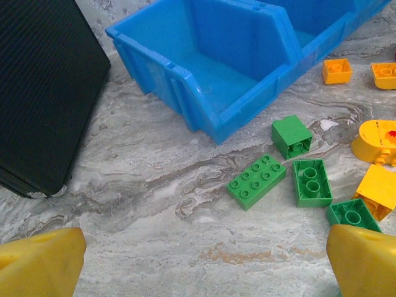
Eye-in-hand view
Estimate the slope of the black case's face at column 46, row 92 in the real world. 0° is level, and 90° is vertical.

90°

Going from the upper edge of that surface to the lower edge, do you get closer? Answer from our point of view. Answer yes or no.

yes

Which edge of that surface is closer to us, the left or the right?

left

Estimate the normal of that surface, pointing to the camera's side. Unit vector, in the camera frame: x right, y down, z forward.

[0.98, -0.12, -0.18]

